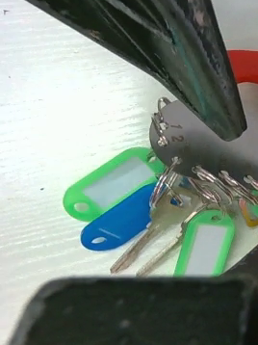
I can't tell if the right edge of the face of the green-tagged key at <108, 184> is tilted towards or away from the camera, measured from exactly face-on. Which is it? Towards the camera.
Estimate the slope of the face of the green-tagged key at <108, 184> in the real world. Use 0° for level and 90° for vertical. 1°.
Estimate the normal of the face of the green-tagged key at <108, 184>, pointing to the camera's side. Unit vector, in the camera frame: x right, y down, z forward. (-0.24, -0.10, -0.97)
